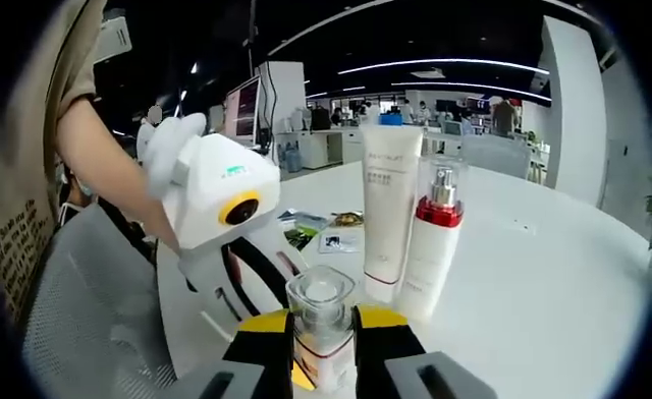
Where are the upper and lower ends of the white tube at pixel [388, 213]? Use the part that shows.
[389, 123] and [379, 302]
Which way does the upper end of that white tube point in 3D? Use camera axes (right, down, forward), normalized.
x=-0.05, y=-0.96, z=-0.29
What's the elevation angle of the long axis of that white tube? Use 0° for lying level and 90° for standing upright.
85°
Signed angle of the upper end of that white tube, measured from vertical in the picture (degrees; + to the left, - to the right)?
-3
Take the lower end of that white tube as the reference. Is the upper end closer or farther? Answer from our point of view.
closer
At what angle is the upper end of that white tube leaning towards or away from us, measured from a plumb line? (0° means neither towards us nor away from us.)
away by 5°
